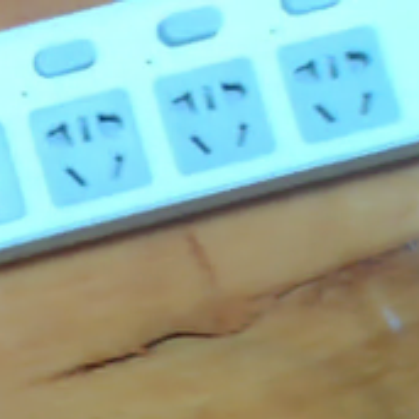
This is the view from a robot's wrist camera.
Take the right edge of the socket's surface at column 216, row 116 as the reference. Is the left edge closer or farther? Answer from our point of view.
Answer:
closer
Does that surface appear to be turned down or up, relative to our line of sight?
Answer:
up
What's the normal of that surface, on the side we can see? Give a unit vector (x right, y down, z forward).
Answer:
x=0.39, y=-0.24, z=-0.89
